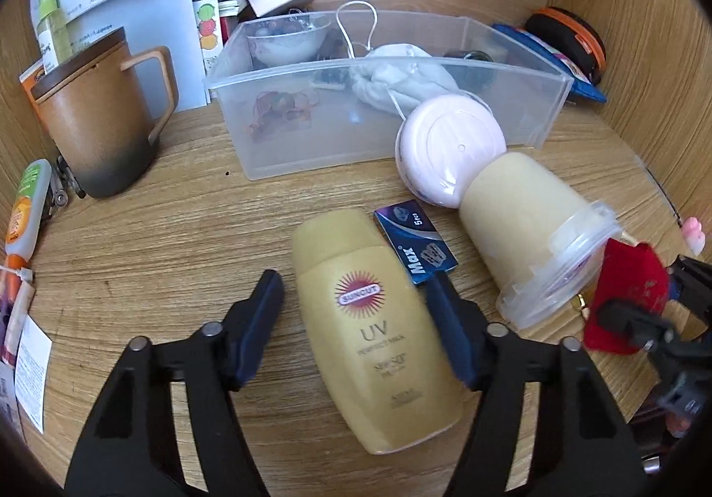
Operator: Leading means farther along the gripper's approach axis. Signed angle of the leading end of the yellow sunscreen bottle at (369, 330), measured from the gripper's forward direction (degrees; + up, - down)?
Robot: 37
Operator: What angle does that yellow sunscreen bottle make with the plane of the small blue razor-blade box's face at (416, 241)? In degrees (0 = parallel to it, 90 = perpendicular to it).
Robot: 4°
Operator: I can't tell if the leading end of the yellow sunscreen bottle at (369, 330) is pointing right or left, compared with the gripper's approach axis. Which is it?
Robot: left
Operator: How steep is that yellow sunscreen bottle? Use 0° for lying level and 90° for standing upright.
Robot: 2°
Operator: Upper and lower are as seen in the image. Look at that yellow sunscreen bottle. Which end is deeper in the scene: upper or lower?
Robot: the upper end
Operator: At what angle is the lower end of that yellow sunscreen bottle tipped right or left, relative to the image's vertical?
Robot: 23° right
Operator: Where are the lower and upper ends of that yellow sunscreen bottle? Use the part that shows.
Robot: (420, 443) and (323, 213)
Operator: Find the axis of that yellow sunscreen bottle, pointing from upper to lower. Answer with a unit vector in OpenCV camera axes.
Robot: x=0.35, y=0.82, z=-0.45
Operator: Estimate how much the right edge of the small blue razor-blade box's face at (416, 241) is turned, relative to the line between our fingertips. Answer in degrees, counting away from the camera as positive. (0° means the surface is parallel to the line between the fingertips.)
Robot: 2
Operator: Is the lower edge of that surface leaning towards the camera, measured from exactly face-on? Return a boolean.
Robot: true
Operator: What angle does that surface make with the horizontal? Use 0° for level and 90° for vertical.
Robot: 3°
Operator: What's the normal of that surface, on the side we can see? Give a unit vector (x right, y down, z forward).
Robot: x=0.06, y=-0.56, z=-0.83
